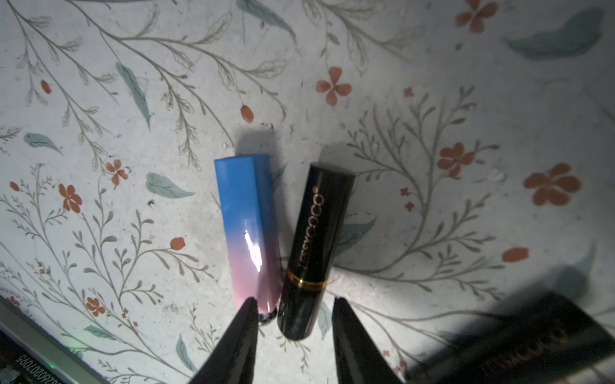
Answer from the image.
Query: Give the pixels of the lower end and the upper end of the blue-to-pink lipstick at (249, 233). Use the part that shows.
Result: (264, 320) and (236, 156)
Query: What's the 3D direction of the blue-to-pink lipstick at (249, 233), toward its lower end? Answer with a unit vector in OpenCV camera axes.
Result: [0.11, 0.97, 0.22]
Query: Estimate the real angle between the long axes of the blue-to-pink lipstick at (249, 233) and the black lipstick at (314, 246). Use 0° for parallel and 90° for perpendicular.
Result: 20 deg
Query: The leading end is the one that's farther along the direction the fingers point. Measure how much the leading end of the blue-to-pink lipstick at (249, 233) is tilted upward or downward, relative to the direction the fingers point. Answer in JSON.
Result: {"direction": "up", "degrees": 75}
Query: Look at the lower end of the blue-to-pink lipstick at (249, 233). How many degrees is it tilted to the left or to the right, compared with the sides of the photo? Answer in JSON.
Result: {"direction": "right", "degrees": 9}
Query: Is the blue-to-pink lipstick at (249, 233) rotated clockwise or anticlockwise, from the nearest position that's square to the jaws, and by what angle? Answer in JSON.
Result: {"direction": "anticlockwise", "degrees": 8}
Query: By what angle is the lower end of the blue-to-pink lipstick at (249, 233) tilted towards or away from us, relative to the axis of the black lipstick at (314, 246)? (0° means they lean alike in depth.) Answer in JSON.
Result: {"direction": "towards", "degrees": 8}
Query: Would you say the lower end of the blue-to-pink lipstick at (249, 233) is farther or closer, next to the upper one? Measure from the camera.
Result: farther
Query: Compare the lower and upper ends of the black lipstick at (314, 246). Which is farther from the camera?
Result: lower
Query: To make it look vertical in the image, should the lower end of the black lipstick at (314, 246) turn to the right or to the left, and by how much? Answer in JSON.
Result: {"turn": "right", "degrees": 14}
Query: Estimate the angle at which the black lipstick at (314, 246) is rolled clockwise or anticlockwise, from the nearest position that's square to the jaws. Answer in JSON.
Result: {"direction": "clockwise", "degrees": 12}
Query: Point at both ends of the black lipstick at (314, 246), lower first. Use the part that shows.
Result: (290, 340) and (334, 166)
